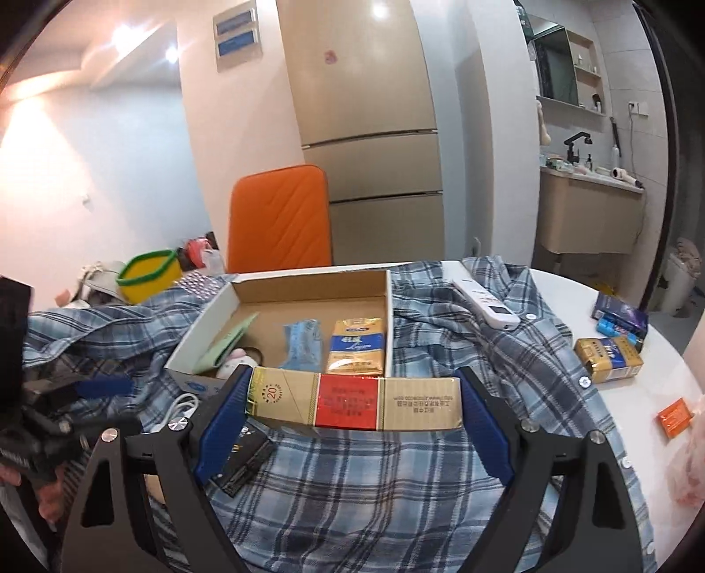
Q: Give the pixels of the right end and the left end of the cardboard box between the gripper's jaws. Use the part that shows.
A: (462,403) and (248,392)
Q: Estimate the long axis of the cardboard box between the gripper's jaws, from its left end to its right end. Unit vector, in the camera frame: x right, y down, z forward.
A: [1.00, 0.04, -0.06]
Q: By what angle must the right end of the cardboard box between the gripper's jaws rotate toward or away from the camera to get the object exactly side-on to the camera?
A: Turn it 2° away from the camera
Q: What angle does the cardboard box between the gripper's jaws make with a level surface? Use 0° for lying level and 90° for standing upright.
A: 8°
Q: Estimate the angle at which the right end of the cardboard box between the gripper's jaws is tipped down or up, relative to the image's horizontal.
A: 3° down
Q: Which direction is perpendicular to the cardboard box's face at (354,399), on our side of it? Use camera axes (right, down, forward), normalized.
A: [-0.02, -0.63, -0.78]
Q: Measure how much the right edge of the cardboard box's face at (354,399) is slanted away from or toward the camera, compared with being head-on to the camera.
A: 1° toward
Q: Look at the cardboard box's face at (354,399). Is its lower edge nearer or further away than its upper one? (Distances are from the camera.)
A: Nearer
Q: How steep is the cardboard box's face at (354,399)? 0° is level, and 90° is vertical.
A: 22°
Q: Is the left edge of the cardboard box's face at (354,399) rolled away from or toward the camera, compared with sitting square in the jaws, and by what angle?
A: 2° away
